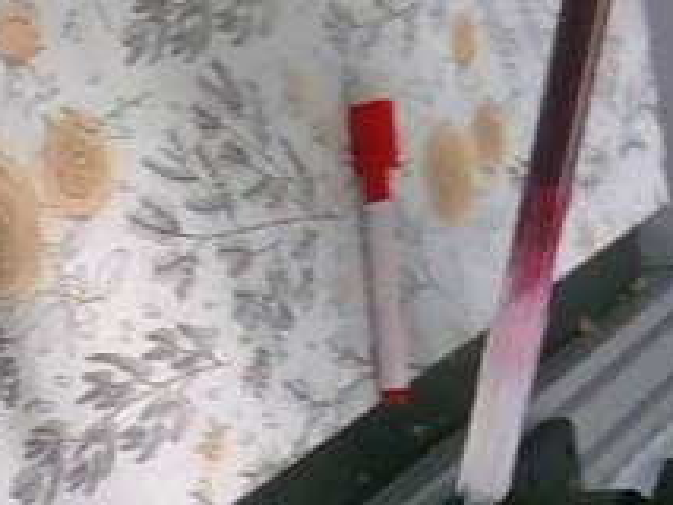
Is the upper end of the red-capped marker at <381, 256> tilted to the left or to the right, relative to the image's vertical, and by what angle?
To the left by 4°.
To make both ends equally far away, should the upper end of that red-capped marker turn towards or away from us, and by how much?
Turn it away from us by 4°.
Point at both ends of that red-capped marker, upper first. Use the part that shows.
<370, 99> and <393, 403>
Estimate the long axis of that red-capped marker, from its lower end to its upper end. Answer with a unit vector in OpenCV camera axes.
[-0.12, -0.99, -0.06]
